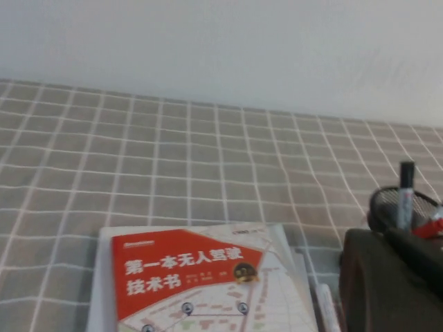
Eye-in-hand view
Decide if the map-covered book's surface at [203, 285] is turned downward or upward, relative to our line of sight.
upward
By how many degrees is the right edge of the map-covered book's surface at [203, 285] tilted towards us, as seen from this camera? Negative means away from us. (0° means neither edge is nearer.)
-8
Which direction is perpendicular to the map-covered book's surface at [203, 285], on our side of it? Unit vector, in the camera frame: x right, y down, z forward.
x=0.14, y=-0.77, z=-0.63
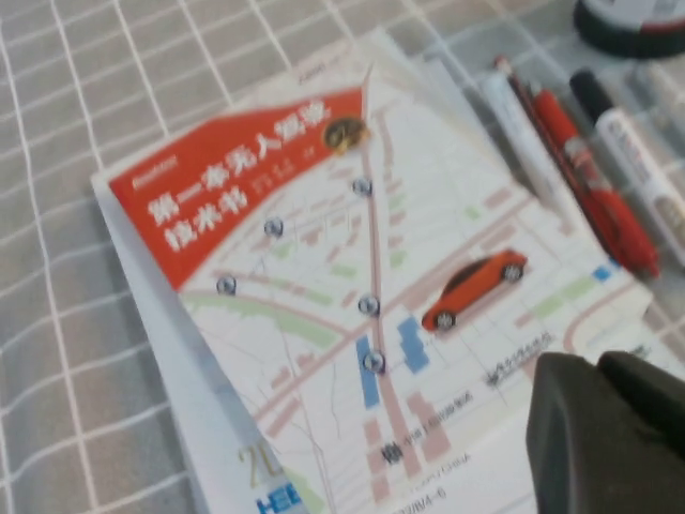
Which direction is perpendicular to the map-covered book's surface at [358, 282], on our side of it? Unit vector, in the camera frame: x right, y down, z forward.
x=-0.20, y=-0.49, z=-0.85
